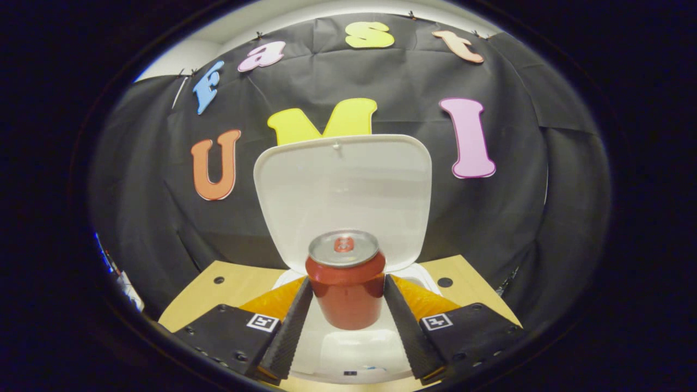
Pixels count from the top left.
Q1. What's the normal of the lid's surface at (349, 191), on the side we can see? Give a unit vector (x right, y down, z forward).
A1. [0.01, 0.36, -0.93]

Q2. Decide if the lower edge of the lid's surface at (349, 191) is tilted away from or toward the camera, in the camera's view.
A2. Away

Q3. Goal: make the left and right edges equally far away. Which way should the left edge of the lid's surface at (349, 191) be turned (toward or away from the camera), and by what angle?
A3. Turn it 1° away from the camera

